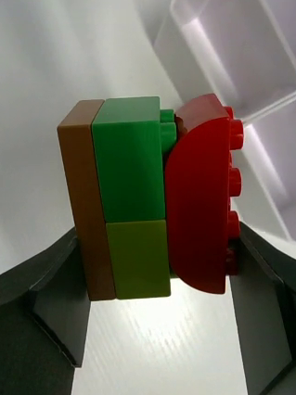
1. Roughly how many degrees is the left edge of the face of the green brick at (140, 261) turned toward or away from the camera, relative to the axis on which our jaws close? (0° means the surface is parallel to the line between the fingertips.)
toward by 1°
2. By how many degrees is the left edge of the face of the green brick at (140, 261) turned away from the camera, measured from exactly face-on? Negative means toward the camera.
3
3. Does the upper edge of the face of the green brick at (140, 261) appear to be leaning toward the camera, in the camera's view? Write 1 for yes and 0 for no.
1
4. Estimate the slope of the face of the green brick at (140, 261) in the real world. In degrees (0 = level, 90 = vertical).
28°
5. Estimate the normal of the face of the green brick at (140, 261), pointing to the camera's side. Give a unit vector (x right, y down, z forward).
[-0.02, 0.48, -0.87]
